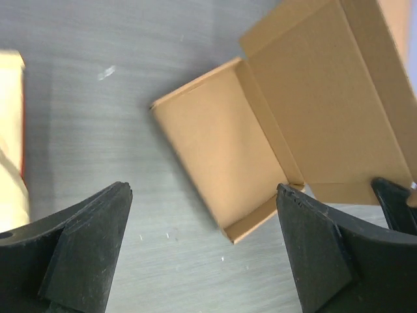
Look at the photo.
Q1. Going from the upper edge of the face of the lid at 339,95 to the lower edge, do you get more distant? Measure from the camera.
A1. yes

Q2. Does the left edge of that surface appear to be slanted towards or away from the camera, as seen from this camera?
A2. away

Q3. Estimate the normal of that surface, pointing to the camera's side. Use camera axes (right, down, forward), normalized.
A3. [-0.74, 0.51, -0.44]

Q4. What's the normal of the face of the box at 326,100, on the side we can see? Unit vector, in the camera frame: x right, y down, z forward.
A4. [-0.74, 0.51, -0.43]

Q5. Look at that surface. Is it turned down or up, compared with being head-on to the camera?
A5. down

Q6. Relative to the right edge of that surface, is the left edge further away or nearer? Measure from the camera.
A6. further away

